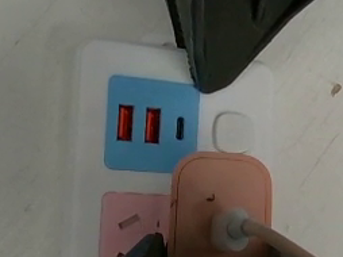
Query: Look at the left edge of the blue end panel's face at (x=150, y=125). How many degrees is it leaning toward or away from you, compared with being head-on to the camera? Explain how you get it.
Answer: Normal (right, down, forward): [0.24, -0.13, -0.96]
Result: Toward me by 12 deg.
